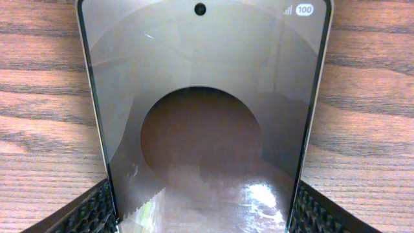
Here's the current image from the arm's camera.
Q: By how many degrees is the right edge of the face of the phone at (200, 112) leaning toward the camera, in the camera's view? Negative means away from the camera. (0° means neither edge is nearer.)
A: 4
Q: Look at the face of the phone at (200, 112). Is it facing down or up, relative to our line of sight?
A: Down.
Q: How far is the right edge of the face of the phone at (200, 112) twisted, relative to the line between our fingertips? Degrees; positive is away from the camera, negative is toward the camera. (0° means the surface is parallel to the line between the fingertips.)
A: -1
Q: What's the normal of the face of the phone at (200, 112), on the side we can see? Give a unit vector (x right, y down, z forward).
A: x=-0.03, y=0.37, z=-0.93
